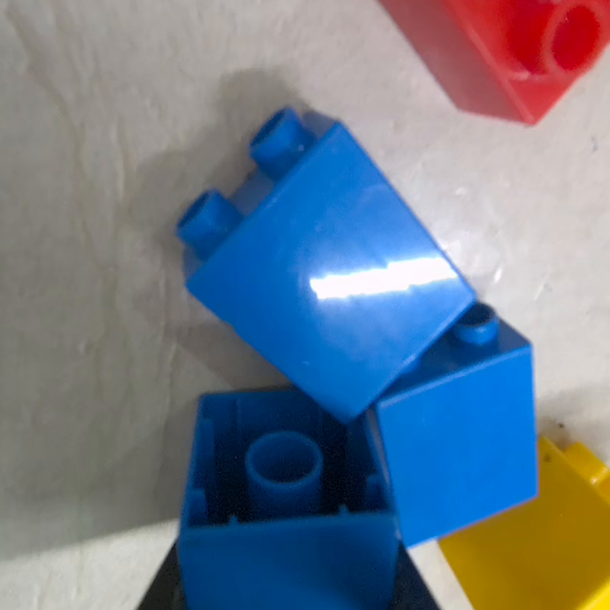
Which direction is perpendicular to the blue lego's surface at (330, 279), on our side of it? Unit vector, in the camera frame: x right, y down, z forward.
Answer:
[0.22, 0.42, -0.88]
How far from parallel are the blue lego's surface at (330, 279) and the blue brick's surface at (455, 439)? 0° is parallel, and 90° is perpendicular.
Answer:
0 deg
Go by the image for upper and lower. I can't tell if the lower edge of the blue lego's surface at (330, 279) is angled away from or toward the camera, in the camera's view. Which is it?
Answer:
Away
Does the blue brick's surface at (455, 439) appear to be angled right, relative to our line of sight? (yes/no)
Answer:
Yes
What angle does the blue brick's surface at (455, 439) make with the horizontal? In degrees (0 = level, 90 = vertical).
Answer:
1 deg
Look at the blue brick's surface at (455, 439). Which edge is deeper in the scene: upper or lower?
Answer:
Lower
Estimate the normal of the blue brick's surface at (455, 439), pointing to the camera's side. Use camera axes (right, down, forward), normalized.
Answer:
[0.22, 0.42, -0.88]
